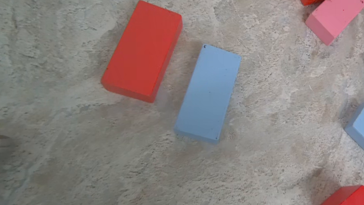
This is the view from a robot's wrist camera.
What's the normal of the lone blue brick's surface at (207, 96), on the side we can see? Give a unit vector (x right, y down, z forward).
(-0.08, -0.28, -0.96)
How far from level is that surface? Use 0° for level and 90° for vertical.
1 degree
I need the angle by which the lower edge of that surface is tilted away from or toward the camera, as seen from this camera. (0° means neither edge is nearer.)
18 degrees toward the camera
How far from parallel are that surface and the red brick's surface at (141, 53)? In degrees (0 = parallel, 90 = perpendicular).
2 degrees
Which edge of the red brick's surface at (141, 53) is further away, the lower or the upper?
the upper edge
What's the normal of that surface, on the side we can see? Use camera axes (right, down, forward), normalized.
(-0.05, -0.27, -0.96)
